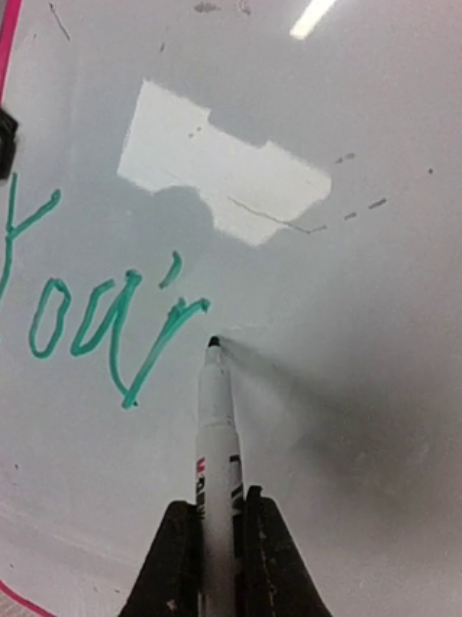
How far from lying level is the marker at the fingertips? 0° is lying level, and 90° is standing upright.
29°
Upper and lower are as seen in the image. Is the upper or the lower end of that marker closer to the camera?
Lower
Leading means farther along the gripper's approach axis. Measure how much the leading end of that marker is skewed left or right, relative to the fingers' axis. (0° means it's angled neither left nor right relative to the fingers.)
1° left
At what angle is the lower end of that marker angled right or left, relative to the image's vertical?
2° right
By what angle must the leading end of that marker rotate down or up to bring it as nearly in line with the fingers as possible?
Turn it 4° up
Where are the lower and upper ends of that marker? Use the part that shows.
x=225, y=616 and x=213, y=336
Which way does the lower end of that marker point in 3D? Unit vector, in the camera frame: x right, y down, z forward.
[0.05, 0.44, -0.89]
